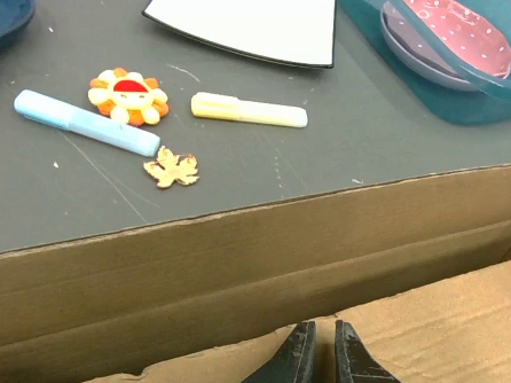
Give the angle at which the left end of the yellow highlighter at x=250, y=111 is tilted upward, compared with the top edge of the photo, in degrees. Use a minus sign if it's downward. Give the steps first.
Ends: left x=191, y=104; right x=307, y=118
Result: 7
